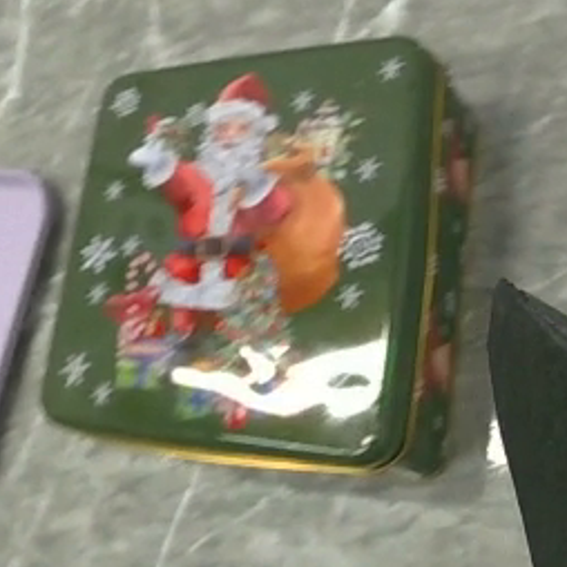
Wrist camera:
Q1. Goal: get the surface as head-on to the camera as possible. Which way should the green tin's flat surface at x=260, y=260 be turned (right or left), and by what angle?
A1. turn it right by 31°

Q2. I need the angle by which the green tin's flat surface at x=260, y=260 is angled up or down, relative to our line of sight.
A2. up by 18°

